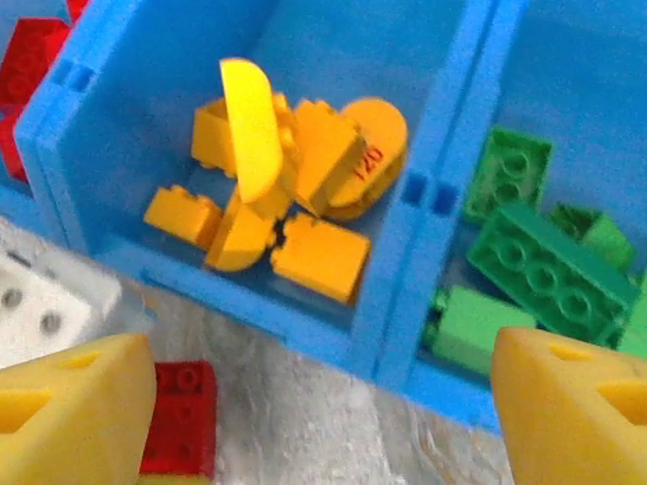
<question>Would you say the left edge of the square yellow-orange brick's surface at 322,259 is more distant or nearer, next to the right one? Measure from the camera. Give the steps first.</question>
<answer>Normal (right, down, forward): (-0.15, -0.23, -0.96)
Result: more distant</answer>
